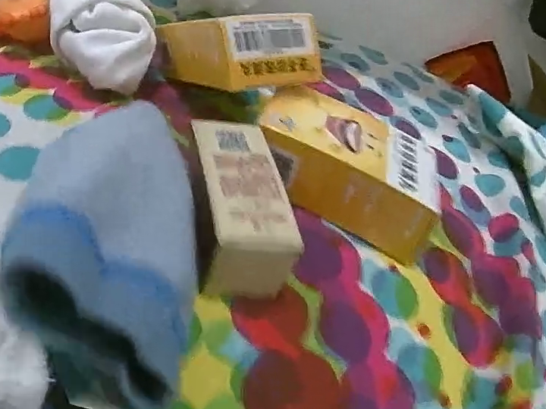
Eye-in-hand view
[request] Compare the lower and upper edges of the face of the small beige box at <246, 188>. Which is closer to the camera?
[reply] Lower.
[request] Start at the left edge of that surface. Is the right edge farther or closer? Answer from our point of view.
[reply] Farther.
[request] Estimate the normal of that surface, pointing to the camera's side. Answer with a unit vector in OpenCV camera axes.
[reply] x=0.28, y=-0.71, z=-0.65
